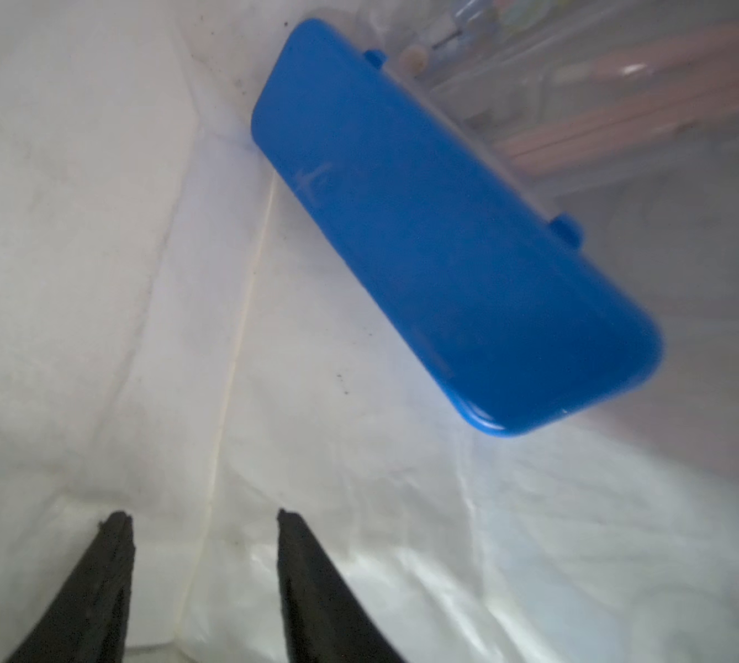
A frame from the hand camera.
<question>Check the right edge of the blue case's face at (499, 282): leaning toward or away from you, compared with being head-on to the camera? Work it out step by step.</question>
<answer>Normal (right, down, forward): [-0.42, 0.01, -0.91]
Result: Toward</answer>
